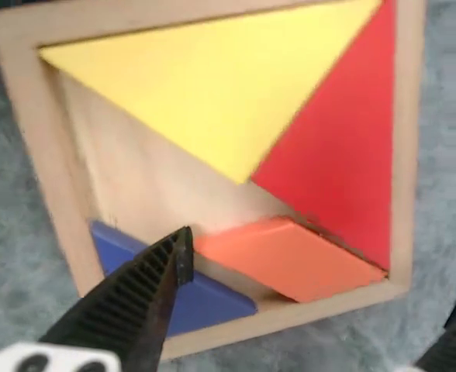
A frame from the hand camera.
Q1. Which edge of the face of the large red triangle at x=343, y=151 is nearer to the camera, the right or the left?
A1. left

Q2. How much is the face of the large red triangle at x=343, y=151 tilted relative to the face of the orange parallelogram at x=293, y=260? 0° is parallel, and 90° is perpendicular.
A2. 3°

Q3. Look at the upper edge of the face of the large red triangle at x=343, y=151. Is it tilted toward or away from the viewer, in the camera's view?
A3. toward

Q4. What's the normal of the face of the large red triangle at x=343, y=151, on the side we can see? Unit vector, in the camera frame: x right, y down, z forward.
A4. x=0.22, y=0.31, z=-0.92

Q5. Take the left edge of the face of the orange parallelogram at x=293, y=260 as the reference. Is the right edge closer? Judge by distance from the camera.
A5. no

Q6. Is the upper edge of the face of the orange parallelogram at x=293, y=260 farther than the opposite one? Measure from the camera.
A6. no

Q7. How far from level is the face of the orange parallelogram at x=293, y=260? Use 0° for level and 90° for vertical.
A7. 2°

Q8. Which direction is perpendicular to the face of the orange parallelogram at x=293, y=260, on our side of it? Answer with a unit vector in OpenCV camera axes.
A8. x=0.19, y=0.35, z=-0.92

